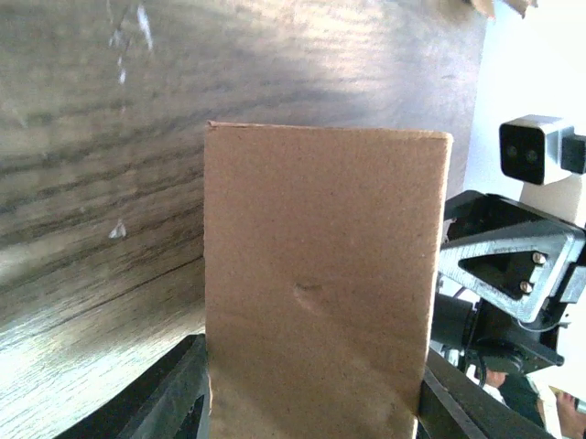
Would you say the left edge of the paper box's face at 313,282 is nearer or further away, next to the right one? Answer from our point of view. further away
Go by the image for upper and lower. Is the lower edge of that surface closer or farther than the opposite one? farther
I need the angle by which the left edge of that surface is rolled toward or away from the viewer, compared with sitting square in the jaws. away from the viewer by 11°
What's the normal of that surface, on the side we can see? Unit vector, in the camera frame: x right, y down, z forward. x=-0.21, y=0.17, z=-0.96
